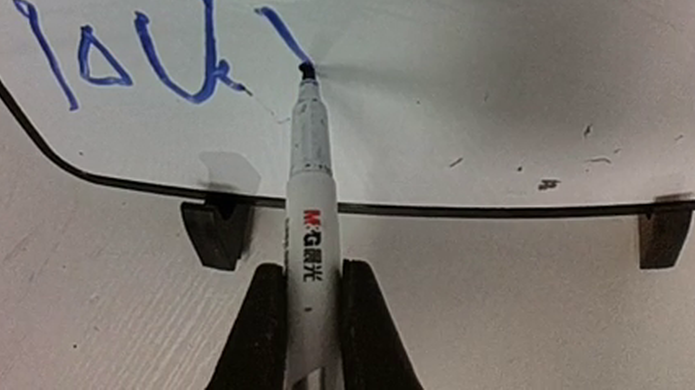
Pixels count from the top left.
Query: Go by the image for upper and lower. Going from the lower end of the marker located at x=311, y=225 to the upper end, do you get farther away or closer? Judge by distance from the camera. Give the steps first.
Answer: Ends: upper x=307, y=62; lower x=317, y=388
Axis, lower to upper (right, down, forward): (-0.07, -0.77, 0.63)
Result: farther away
